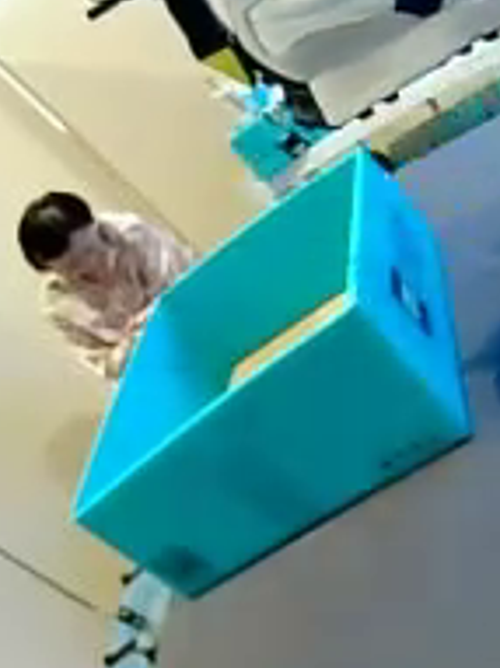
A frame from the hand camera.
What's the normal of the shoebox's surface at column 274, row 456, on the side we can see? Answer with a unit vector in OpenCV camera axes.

[-0.07, 0.54, -0.84]

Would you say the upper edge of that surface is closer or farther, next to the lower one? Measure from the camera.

Closer.

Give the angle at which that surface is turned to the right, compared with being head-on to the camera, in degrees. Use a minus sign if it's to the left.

-3

